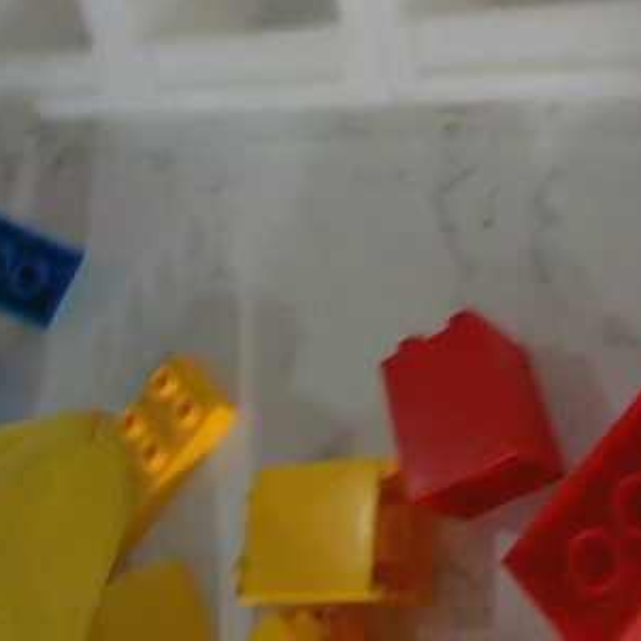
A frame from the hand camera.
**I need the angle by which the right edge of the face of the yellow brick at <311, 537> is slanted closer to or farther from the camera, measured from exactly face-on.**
36 deg closer.

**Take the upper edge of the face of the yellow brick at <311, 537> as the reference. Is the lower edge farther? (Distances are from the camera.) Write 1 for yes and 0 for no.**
0

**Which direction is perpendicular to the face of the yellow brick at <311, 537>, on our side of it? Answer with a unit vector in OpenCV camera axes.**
x=-0.57, y=-0.32, z=-0.76

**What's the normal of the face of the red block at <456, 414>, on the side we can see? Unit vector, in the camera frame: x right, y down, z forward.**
x=-0.59, y=-0.34, z=-0.73

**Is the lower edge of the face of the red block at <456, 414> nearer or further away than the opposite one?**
Nearer.

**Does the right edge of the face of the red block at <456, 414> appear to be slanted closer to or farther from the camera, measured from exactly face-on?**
Closer.

